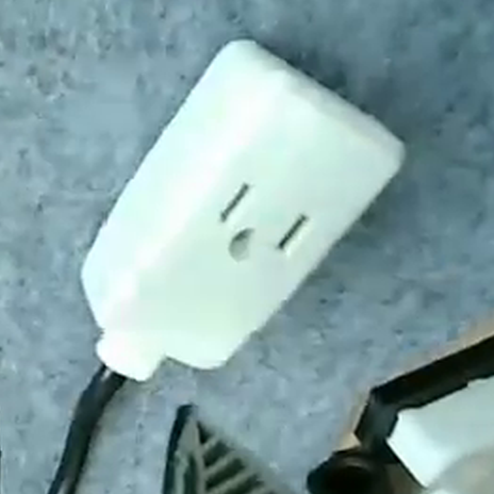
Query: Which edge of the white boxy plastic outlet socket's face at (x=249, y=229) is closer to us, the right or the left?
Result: Left
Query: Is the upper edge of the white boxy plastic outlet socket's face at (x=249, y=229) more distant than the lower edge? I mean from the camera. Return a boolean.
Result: False
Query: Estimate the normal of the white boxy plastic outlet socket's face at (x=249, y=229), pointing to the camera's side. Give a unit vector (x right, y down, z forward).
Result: x=0.29, y=0.50, z=-0.81
